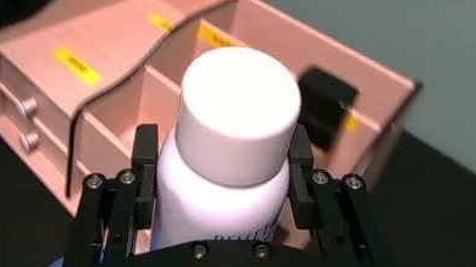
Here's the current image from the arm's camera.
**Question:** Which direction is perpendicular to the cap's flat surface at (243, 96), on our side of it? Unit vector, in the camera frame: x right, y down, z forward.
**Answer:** (0.13, -0.65, -0.75)

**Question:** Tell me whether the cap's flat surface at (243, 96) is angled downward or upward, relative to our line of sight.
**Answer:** Upward.

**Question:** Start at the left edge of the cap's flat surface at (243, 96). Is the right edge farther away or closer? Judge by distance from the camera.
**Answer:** Farther away.

